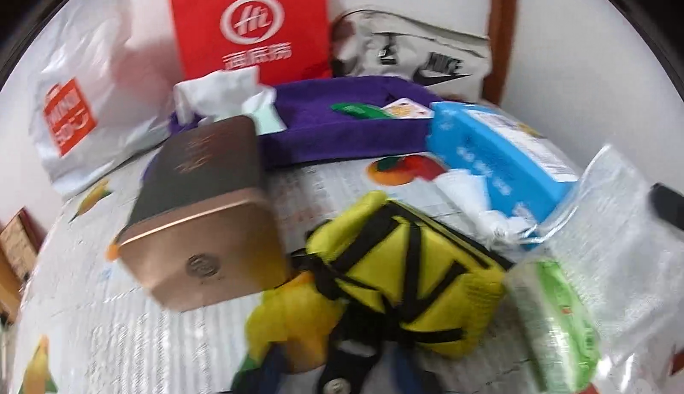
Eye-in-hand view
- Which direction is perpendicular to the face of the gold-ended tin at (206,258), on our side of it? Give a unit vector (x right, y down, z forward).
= x=0.32, y=0.55, z=-0.77
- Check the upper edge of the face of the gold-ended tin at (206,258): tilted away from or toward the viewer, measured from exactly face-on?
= Toward.
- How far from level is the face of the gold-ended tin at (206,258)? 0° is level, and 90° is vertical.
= 88°.
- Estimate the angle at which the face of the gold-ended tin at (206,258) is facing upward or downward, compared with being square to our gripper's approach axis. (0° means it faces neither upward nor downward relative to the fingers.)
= Down by 38°.
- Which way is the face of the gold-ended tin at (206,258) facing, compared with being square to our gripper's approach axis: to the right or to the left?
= Right.
